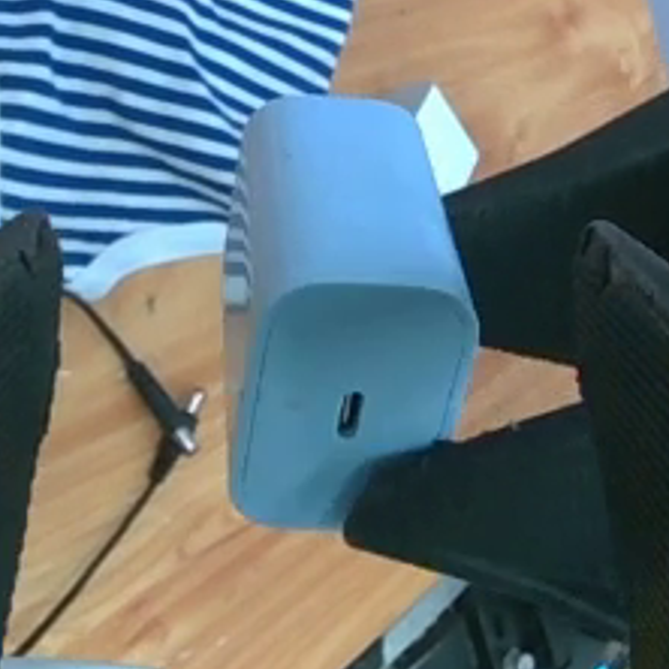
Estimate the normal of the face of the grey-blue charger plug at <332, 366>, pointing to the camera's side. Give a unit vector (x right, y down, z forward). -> x=0.13, y=0.65, z=-0.75
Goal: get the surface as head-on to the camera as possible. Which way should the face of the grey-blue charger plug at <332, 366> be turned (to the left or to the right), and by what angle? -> turn it to the left by 10°
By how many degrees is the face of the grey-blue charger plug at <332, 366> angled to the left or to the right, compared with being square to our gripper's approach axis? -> to the right by 8°
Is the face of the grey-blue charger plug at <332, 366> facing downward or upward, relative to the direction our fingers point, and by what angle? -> upward by 21°
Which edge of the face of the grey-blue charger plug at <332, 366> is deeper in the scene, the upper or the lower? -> the lower edge
